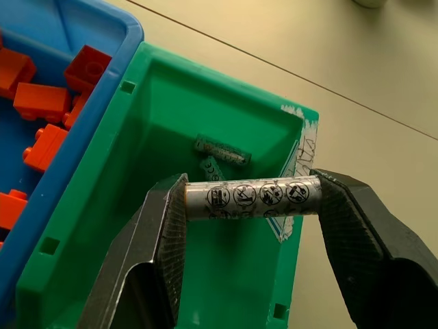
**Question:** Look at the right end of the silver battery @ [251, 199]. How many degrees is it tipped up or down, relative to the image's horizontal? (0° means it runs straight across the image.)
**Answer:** 4 deg up

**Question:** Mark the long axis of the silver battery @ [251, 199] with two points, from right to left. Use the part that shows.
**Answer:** [321, 195] and [185, 203]

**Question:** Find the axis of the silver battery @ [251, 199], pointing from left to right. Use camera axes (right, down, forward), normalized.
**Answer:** [1.00, -0.07, -0.06]

